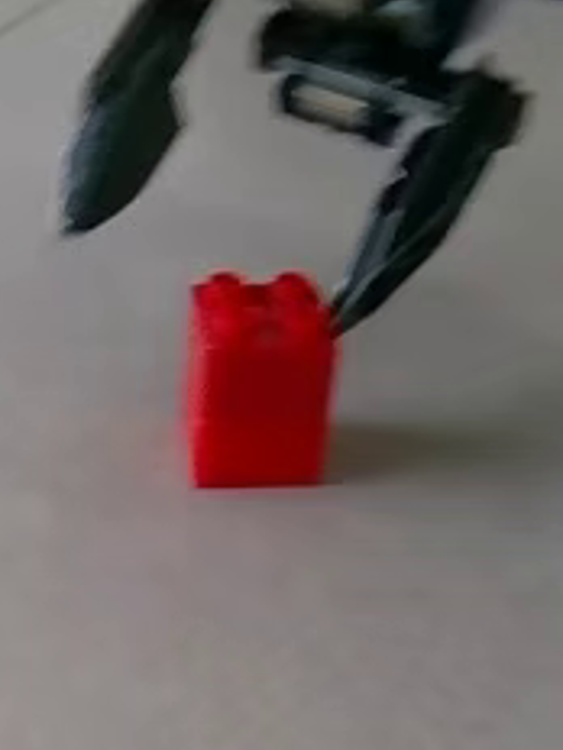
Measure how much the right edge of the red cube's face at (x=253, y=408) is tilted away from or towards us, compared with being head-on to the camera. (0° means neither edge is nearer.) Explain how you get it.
Normal (right, down, forward): [0.08, 0.44, -0.89]
Result: Away by 4 degrees
